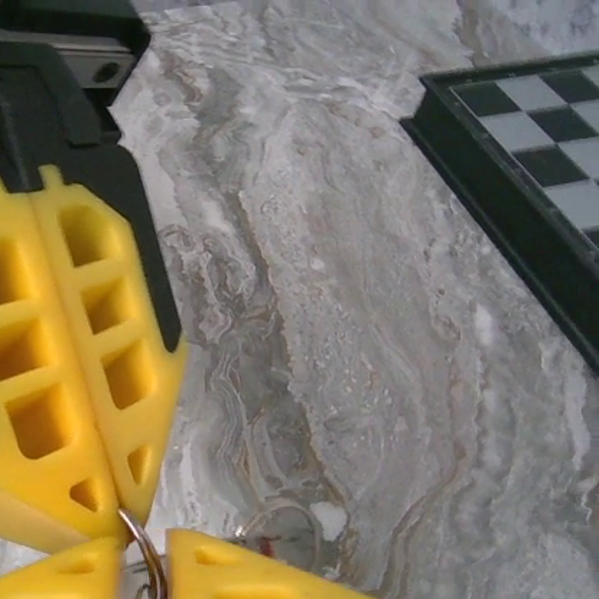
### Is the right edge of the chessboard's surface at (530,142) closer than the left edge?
Nope

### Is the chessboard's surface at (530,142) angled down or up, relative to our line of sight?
Up

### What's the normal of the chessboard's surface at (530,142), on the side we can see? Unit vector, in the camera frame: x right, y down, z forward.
(0.24, -0.60, -0.76)

